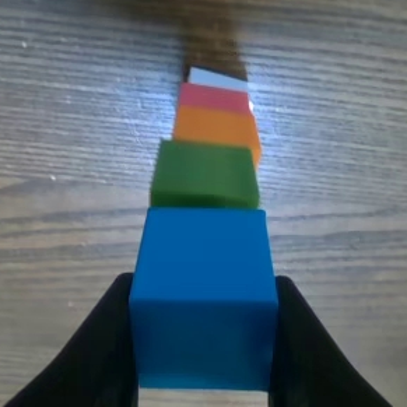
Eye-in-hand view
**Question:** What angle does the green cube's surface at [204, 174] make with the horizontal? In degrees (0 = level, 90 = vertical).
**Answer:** 86 degrees

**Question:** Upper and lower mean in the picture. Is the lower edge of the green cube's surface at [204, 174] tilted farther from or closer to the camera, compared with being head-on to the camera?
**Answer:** closer to the camera

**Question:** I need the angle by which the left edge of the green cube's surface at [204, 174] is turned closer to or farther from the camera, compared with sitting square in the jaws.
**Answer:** 4 degrees closer to the camera

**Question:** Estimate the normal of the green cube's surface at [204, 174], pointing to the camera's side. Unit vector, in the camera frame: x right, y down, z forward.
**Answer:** (0.08, -0.80, -0.60)

